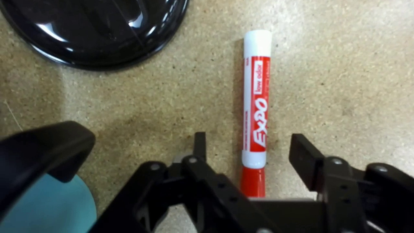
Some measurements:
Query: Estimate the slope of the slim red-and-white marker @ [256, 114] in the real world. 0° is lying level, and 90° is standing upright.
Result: 3°
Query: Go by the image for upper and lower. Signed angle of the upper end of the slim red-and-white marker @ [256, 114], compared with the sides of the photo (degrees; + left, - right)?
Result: -3
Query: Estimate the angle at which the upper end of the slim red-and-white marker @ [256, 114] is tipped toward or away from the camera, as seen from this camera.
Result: 8° toward
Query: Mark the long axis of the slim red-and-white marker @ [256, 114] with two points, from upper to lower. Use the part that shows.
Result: [259, 30] and [252, 197]
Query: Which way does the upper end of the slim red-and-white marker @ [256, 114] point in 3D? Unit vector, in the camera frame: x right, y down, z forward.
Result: [0.02, -0.99, -0.13]
